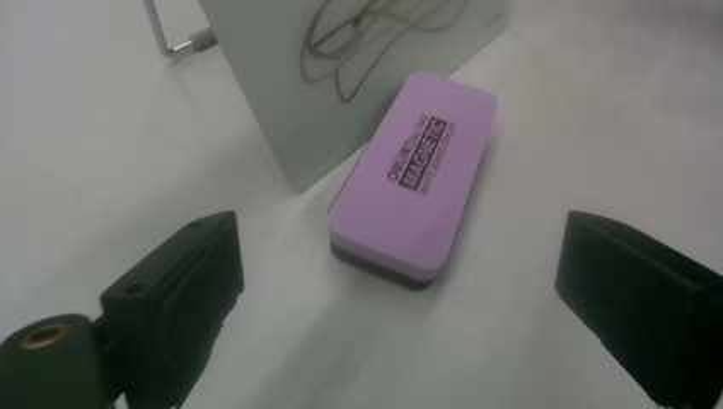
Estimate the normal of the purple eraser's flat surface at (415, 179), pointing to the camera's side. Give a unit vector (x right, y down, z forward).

(0.05, -0.53, -0.85)

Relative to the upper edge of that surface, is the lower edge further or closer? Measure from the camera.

closer

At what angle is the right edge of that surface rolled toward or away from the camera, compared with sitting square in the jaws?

away from the camera by 3°

